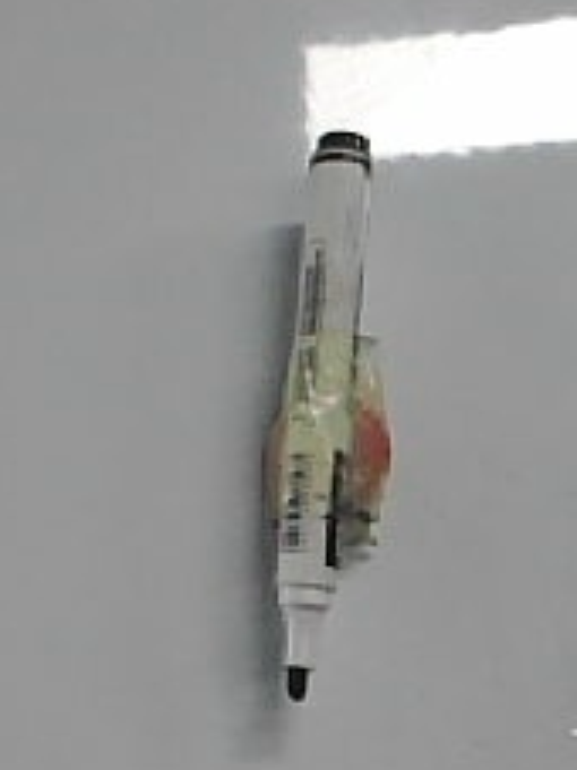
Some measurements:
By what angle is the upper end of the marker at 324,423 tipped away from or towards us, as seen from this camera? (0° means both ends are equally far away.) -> Away from us by 17 degrees.
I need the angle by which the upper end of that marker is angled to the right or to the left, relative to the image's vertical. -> To the right by 4 degrees.
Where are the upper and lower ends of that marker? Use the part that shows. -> 343,133 and 306,701
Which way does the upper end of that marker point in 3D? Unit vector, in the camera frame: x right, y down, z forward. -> x=0.06, y=-0.95, z=0.30
